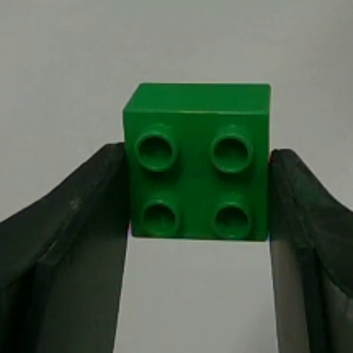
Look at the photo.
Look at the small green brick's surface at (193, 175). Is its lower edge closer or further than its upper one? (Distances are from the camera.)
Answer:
further
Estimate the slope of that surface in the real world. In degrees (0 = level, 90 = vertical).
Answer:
41°
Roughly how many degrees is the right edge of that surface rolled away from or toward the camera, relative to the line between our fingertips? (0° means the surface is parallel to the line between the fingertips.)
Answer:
4° toward
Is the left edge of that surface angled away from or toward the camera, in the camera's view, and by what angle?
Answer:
8° away
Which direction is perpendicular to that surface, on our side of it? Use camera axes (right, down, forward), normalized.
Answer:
[-0.14, 0.43, -0.89]
